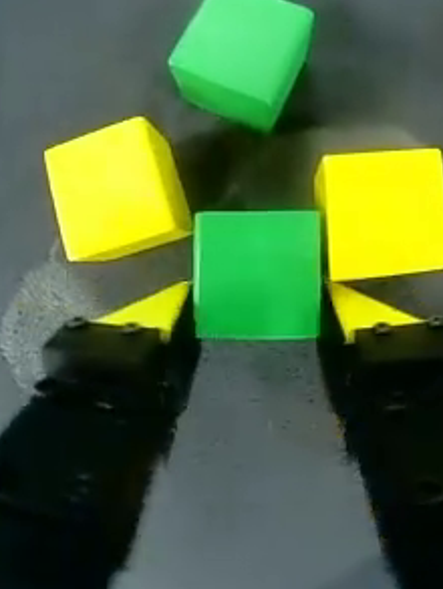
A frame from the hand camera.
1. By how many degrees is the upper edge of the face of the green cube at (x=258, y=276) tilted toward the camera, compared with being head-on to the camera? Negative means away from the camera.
5
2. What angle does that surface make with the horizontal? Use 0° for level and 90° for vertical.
2°
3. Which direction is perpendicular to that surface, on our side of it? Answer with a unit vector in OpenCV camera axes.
(-0.12, 0.12, -0.99)
